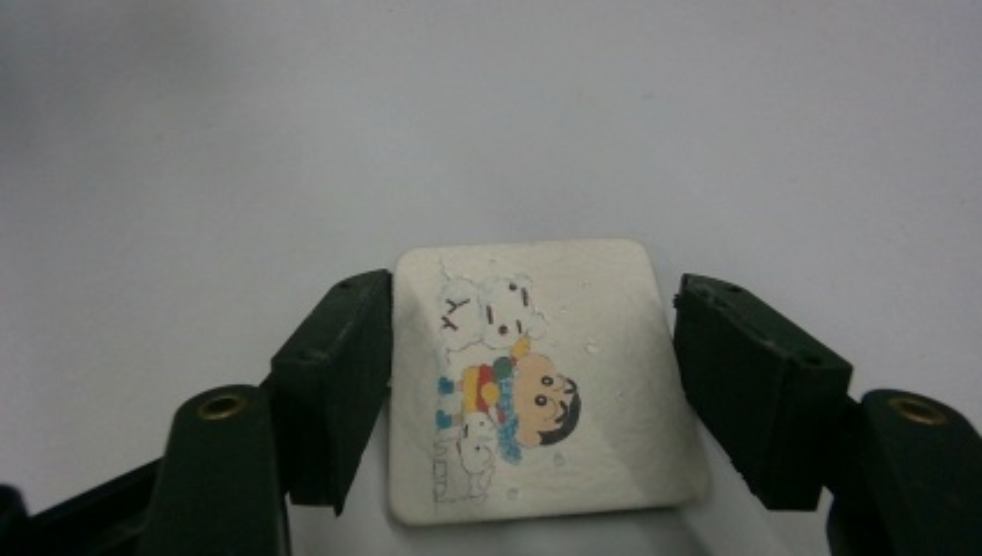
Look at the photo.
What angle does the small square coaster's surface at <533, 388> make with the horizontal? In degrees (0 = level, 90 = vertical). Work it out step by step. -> Normal (right, down, forward): [0.01, -0.49, -0.87]
Up: [-0.01, -0.50, -0.87]
Result: 1°
